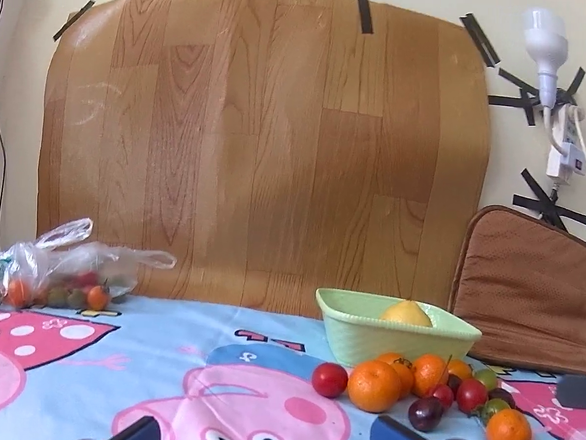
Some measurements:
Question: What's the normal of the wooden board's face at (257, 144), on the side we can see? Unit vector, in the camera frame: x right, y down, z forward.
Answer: x=-0.05, y=0.06, z=-1.00

